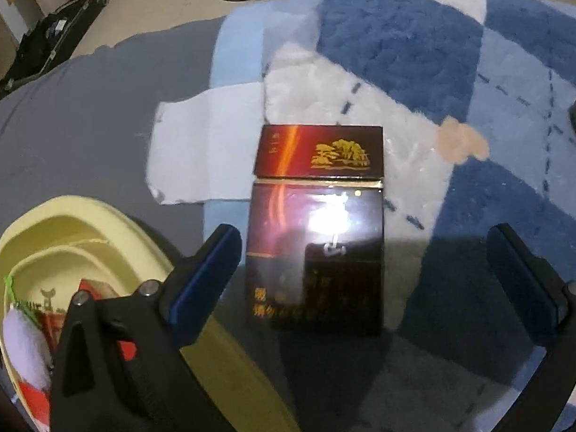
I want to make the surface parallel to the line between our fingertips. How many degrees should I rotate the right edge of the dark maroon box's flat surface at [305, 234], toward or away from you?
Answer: Turn it 1 degree away from me.
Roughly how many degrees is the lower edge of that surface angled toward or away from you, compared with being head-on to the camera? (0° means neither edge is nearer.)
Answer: 4 degrees toward me.
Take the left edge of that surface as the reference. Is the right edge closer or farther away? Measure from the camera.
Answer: Closer.
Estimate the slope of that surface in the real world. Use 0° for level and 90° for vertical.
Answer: 3 degrees.
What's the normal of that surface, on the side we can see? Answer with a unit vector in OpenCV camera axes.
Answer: [-0.25, -0.13, -0.96]
